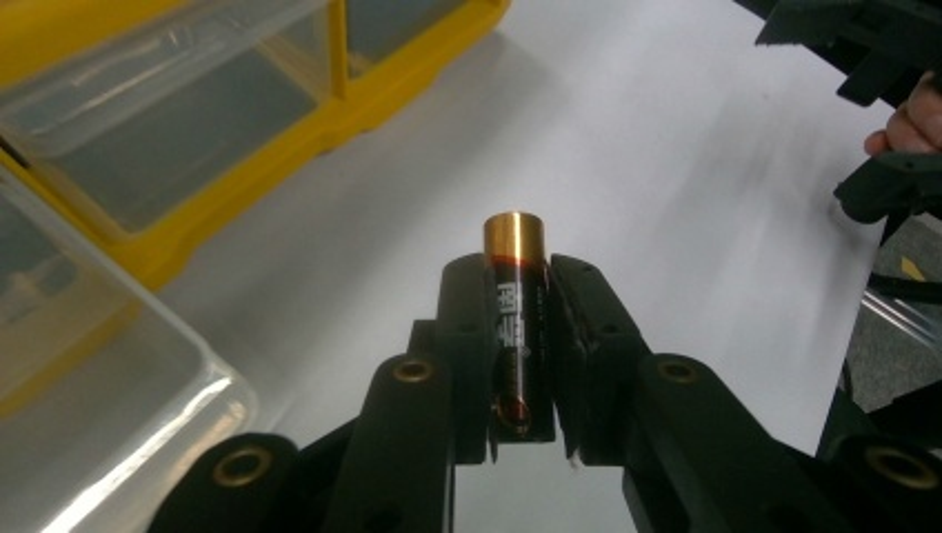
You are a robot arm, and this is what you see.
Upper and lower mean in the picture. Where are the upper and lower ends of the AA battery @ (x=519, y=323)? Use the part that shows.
(x=515, y=212) and (x=524, y=441)

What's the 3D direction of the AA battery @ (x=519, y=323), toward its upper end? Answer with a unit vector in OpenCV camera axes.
(-0.01, -0.96, 0.27)

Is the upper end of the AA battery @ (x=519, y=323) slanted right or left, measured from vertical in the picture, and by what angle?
Left by 2 deg.

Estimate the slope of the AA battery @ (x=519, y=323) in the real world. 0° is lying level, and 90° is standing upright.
8 deg.

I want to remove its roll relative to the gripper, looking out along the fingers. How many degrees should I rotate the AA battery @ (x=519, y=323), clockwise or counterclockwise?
Turn it clockwise by 1 deg.

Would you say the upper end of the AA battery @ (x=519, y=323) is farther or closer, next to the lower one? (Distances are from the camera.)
Farther.

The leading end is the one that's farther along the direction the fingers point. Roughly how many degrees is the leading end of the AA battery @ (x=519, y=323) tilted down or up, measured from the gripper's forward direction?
Up by 57 deg.

